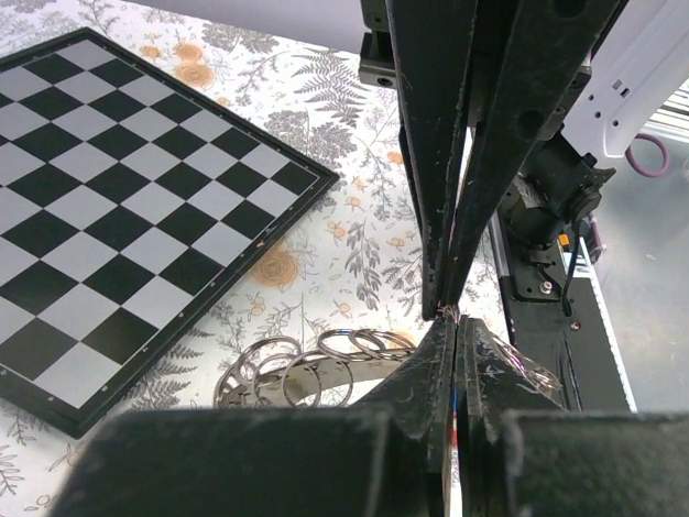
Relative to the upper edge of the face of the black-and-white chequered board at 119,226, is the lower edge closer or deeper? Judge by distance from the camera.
Closer
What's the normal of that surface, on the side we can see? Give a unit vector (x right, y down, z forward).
[0.13, -0.55, -0.82]
